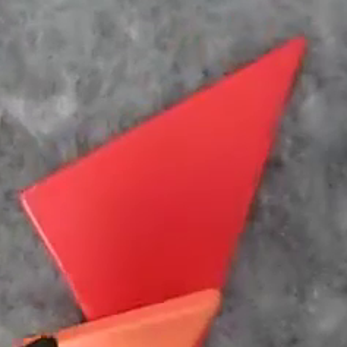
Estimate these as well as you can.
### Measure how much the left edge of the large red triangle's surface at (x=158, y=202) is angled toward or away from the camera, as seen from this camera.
4° toward

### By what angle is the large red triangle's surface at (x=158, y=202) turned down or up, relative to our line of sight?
4° down

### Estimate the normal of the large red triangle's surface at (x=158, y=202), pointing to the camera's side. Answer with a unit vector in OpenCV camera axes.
x=0.09, y=0.02, z=-1.00

